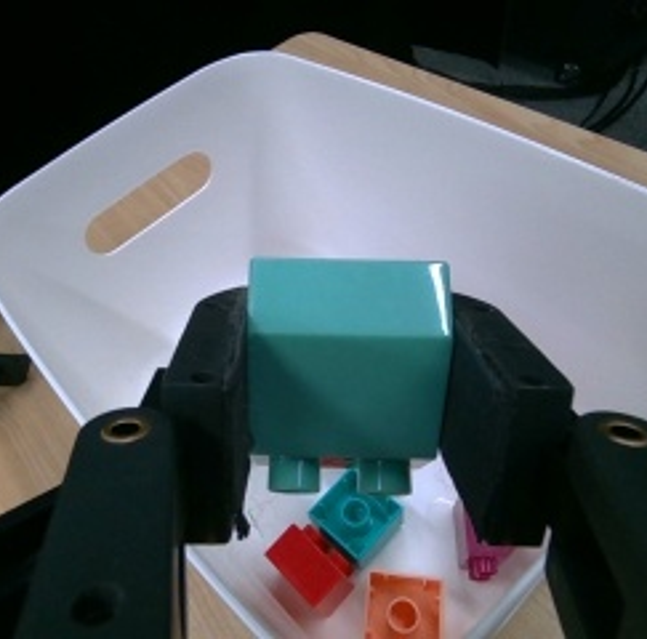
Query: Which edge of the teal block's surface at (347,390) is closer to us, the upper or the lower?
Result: Upper
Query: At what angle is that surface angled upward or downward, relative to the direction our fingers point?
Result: Down by 2°
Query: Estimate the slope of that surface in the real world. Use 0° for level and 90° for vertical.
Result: 58°
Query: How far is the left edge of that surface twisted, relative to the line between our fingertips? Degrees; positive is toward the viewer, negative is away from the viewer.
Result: -4
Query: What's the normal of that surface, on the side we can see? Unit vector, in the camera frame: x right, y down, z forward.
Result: x=-0.02, y=0.33, z=-0.94
